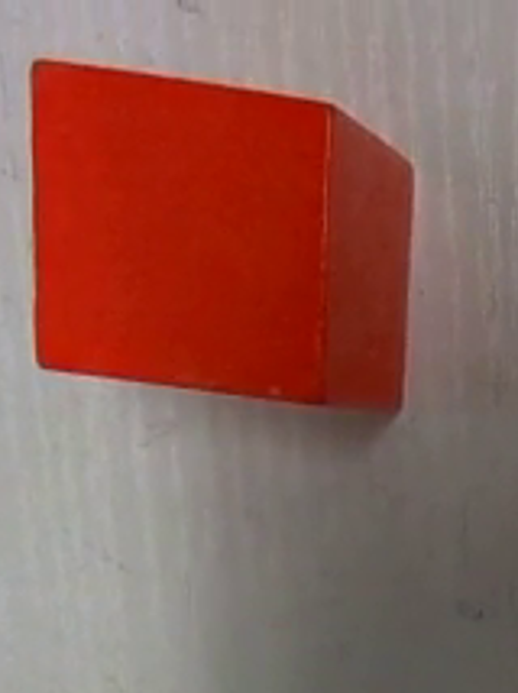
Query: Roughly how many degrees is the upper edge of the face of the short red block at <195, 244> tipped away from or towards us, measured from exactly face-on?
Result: Away by 6°
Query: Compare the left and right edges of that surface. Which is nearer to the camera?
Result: Right
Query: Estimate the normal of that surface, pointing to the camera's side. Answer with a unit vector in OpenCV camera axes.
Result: (-0.35, -0.04, -0.94)
